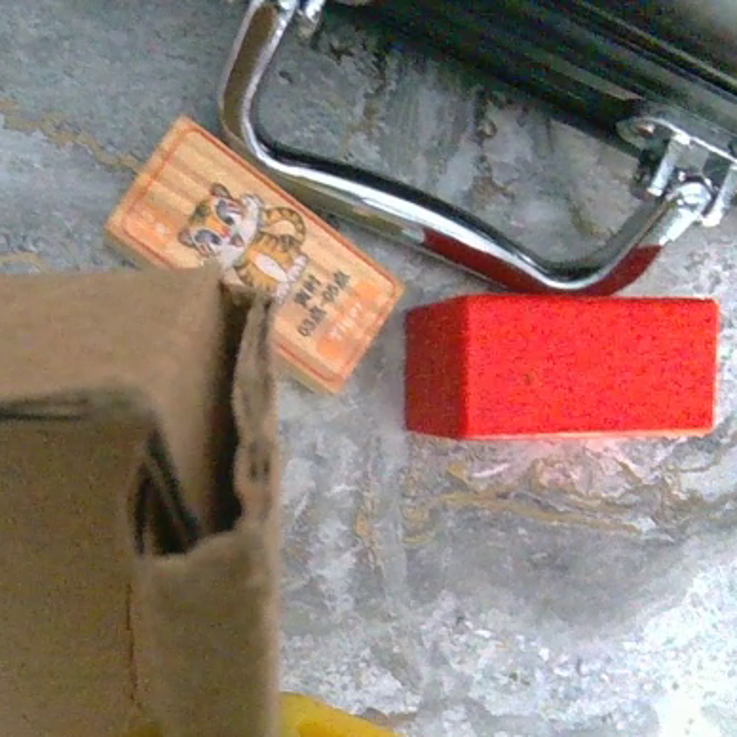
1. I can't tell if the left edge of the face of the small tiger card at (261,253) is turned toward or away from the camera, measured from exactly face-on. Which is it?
Toward.
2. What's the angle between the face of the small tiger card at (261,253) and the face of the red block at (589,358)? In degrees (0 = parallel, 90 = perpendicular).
0°.
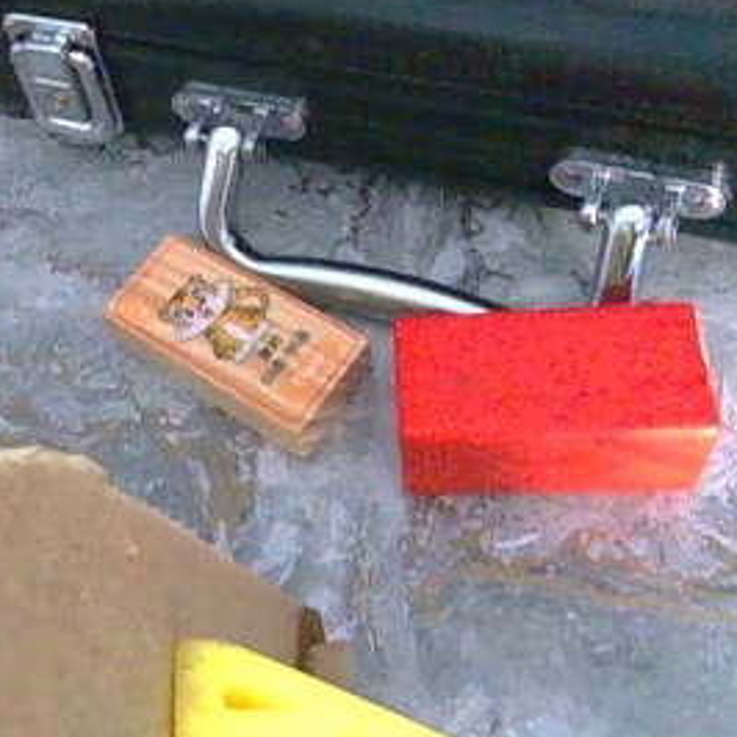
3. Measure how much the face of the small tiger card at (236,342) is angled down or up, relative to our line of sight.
30° up.
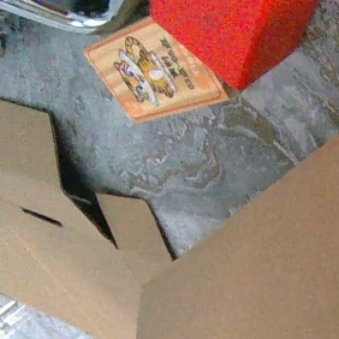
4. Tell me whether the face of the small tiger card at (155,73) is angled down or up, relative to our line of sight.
Down.
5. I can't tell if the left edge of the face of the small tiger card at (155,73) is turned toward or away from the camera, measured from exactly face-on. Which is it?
Away.
